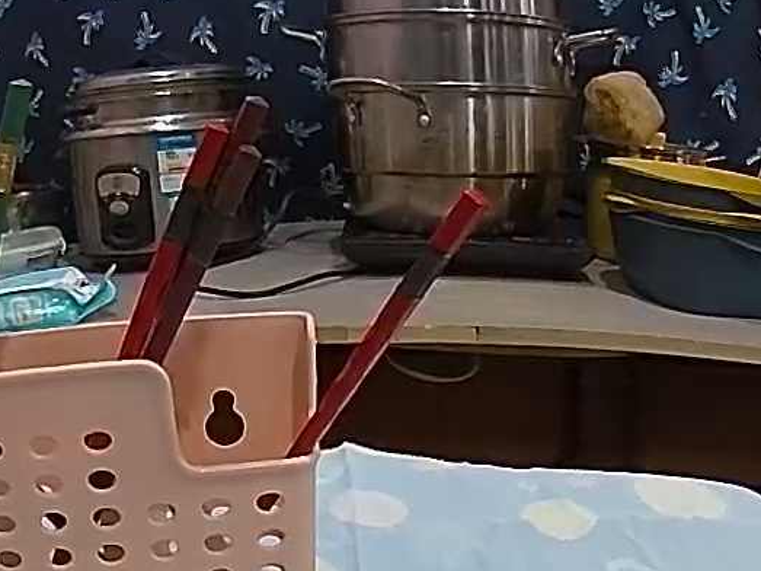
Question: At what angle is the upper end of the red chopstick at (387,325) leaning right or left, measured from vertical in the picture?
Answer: 35° right.

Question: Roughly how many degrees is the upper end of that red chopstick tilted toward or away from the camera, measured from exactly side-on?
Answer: 29° toward.

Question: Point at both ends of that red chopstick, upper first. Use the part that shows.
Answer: (480,191) and (295,460)

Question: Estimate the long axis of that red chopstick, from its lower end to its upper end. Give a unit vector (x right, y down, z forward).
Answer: [0.49, -0.75, -0.44]

